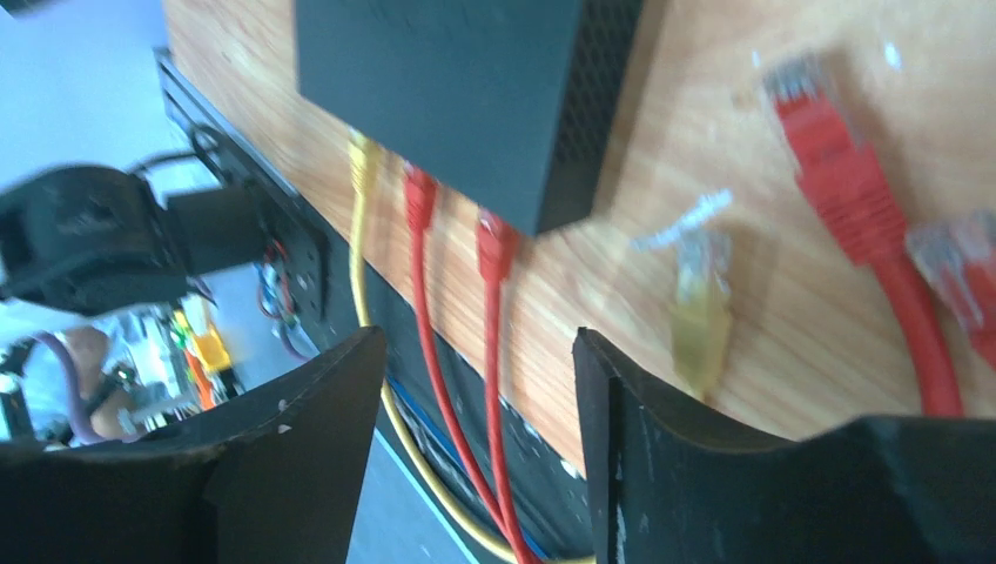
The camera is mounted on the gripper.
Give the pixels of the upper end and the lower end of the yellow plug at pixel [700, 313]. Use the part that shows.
[703, 229] and [697, 399]
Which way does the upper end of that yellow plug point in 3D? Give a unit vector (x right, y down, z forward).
x=-0.01, y=-0.99, z=-0.12
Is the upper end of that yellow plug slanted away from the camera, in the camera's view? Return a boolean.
False
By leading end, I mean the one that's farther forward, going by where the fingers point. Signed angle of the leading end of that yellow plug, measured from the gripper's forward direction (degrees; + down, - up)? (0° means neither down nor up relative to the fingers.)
-46
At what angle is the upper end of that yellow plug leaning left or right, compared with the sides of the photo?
Right by 2°
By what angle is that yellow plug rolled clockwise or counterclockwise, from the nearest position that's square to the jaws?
0°
